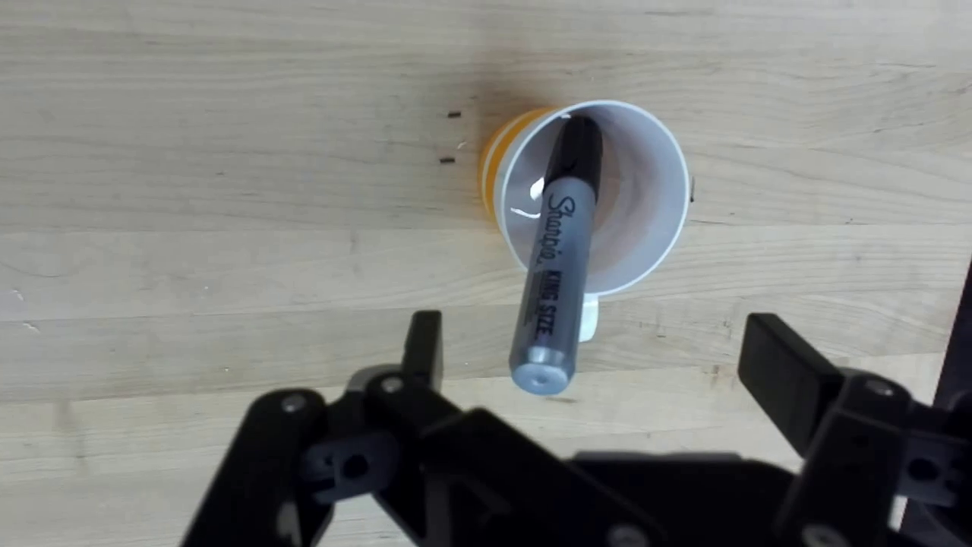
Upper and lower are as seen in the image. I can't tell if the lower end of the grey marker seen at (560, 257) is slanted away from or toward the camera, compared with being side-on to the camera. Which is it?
toward the camera
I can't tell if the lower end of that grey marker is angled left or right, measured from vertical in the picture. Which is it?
left
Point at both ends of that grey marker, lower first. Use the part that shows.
(538, 394) and (583, 117)
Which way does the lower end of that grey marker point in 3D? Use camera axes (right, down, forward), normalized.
x=-0.20, y=0.73, z=-0.65
